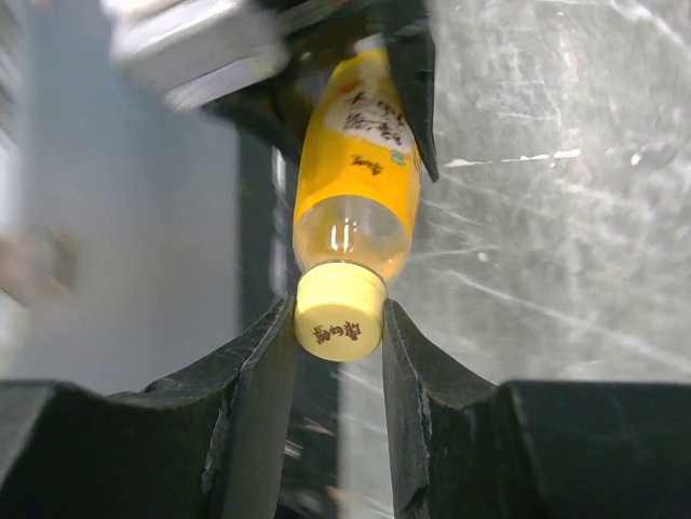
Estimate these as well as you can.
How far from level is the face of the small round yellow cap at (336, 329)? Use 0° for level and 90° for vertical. 35 deg.
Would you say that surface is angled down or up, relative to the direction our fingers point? Up.
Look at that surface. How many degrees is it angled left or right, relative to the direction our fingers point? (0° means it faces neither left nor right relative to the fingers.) Left by 2 deg.
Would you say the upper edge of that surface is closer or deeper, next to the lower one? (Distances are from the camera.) Closer.
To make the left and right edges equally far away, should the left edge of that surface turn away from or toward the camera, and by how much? Turn it toward the camera by 6 deg.
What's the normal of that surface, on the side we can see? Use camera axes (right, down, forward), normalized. (-0.06, 0.48, -0.88)
